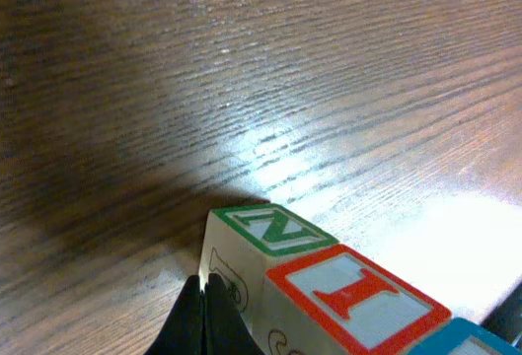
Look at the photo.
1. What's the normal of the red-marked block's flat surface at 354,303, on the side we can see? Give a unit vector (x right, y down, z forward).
x=0.13, y=-0.94, z=-0.33
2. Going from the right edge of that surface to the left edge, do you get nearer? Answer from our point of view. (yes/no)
Yes
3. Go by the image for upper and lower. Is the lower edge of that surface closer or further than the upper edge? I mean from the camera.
Closer
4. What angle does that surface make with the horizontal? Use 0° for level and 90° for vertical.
88 degrees
